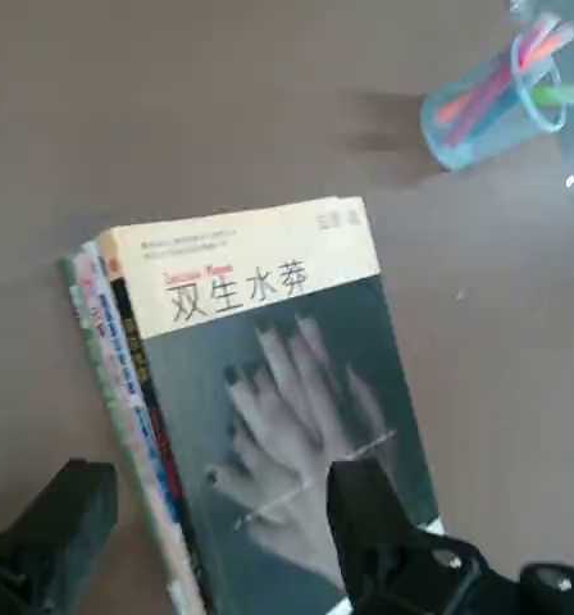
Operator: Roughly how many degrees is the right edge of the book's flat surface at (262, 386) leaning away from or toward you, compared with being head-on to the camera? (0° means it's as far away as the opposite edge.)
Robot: Away by 36°
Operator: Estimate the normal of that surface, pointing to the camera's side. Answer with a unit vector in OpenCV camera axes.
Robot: x=0.63, y=-0.17, z=-0.76
